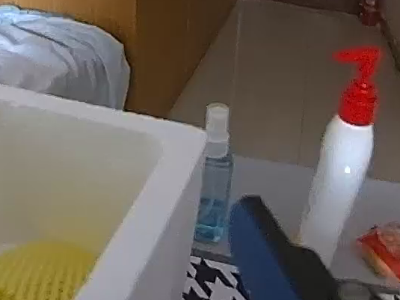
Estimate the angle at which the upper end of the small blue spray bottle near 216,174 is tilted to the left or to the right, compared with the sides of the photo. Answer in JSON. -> {"direction": "right", "degrees": 3}
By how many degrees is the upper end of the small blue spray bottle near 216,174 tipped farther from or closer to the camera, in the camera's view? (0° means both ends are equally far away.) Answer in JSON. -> {"direction": "closer", "degrees": 36}
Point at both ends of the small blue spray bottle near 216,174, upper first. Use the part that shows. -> 219,102 and 211,244
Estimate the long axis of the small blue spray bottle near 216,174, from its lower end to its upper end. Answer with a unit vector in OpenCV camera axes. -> (0.01, -0.85, -0.53)
